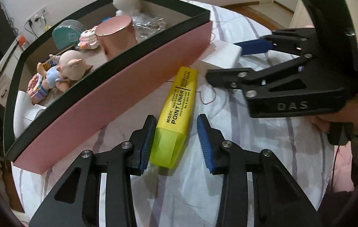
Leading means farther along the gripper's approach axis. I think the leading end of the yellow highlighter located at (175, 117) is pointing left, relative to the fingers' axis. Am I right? Nope
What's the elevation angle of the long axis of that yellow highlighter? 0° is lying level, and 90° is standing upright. 3°
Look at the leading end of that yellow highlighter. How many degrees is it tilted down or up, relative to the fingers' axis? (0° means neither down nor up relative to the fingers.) Up by 35°
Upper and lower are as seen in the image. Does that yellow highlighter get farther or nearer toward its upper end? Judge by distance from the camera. Farther
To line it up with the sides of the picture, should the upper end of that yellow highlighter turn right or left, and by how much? Turn it left by 16°
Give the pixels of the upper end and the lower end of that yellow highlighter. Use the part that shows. (188, 67) and (161, 166)
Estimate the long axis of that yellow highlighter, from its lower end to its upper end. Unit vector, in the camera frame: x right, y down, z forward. x=0.23, y=-0.87, z=0.44
